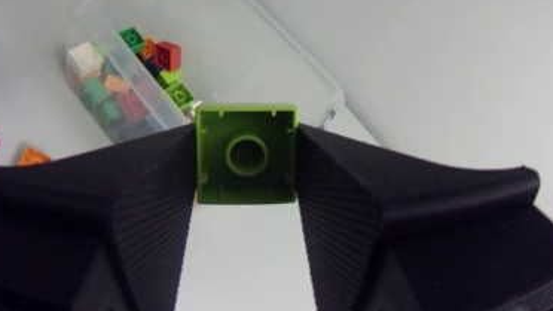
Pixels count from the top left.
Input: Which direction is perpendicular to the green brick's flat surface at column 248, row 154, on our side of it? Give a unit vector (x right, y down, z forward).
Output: [0.12, 0.24, -0.96]
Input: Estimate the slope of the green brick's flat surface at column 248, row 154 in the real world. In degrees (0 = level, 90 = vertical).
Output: 49 degrees
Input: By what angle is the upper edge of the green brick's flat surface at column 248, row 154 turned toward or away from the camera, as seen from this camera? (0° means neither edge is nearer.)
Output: 14 degrees toward
